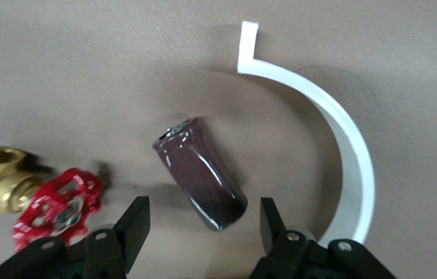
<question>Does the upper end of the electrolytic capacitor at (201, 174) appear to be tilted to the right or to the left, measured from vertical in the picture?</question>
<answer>Left</answer>
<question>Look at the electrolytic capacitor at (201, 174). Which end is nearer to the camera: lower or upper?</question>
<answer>Upper</answer>
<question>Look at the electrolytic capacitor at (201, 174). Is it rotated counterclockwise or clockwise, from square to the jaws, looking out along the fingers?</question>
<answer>CCW</answer>
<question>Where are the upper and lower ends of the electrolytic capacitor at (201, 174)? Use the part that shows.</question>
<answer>(171, 126) and (232, 223)</answer>
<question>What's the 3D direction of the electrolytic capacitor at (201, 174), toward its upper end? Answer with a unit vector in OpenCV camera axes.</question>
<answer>x=-0.51, y=-0.84, z=-0.21</answer>
